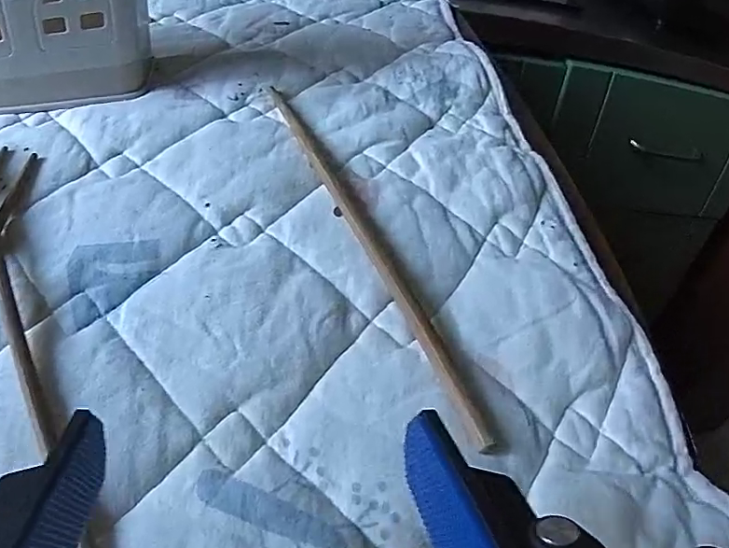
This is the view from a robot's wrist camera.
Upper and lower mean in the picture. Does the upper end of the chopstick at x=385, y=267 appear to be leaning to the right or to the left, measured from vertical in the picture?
To the left.

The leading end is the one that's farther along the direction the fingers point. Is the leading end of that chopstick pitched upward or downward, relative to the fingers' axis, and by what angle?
Upward by 32 deg.

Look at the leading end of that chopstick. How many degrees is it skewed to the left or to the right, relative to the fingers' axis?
To the left by 18 deg.

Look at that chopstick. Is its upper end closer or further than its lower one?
Further.

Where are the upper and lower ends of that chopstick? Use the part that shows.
x=270, y=87 and x=491, y=452

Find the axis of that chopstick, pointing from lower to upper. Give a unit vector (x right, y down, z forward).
x=-0.40, y=-0.70, z=0.60

